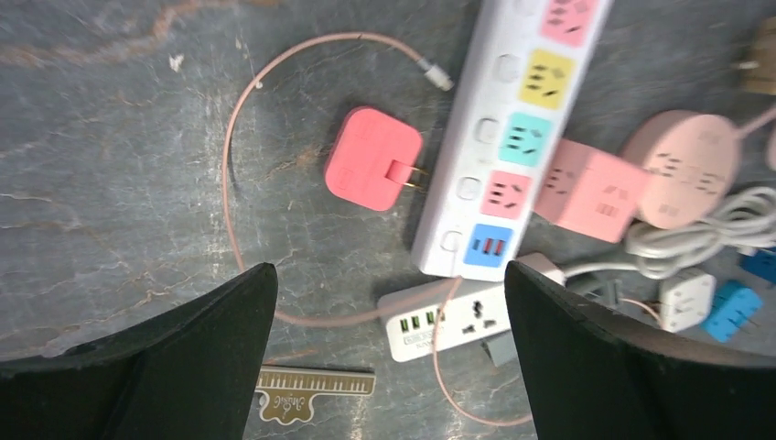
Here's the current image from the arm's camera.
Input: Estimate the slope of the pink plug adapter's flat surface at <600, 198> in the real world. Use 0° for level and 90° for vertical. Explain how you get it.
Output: Normal (right, down, forward): (0.21, 0.37, -0.90)
Up: (0.23, 0.37, -0.90)
Result: 1 deg
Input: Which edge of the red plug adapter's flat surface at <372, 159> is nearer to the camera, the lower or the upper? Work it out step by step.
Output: Normal (right, down, forward): (0.25, 0.36, -0.90)
Result: Upper
